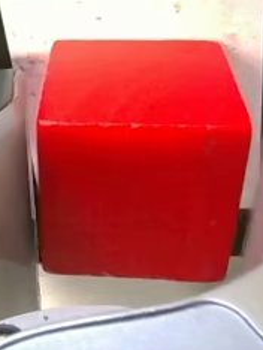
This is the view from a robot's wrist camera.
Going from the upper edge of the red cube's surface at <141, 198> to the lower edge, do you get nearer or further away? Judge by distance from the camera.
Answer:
further away
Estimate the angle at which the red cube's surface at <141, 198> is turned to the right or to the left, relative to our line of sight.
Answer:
1° to the right
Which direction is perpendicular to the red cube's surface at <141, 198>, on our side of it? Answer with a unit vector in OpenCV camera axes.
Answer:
(0.00, 0.56, -0.83)
